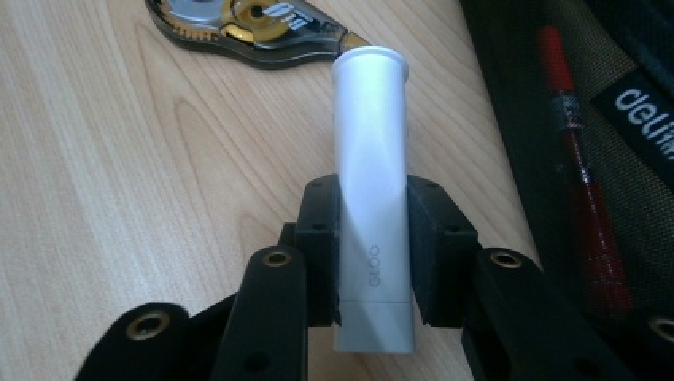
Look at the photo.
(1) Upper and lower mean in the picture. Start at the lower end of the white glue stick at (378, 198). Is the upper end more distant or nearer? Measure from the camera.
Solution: More distant
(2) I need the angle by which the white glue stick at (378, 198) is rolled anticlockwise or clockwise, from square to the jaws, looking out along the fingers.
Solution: 0°
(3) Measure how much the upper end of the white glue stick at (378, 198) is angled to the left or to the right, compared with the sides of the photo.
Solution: Left by 1°
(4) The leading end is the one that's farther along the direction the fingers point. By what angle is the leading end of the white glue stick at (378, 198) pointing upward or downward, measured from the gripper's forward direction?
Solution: Up by 61°
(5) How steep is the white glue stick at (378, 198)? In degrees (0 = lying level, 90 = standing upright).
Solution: 12°
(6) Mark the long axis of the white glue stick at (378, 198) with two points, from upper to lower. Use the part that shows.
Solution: (375, 47) and (379, 353)
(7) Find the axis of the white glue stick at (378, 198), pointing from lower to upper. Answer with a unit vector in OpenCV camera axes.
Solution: x=0.01, y=-0.98, z=0.20
